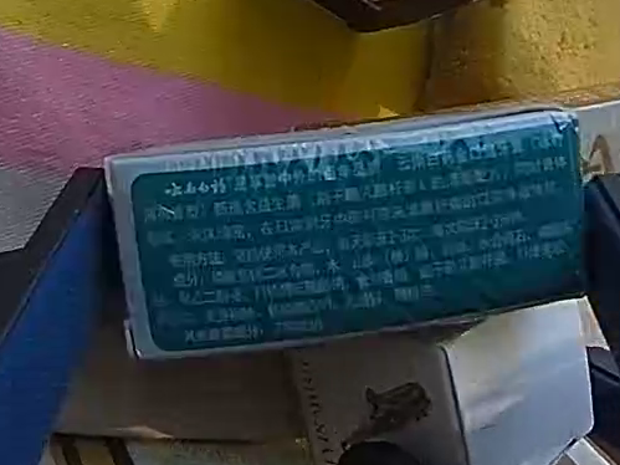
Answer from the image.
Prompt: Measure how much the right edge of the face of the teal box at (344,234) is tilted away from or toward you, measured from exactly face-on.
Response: Away from me by 4°

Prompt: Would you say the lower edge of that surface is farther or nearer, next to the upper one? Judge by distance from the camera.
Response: Farther

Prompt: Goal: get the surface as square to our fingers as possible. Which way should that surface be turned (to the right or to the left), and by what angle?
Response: Turn it to the left by 4°

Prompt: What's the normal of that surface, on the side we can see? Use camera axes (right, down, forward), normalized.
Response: x=0.02, y=0.15, z=-0.99

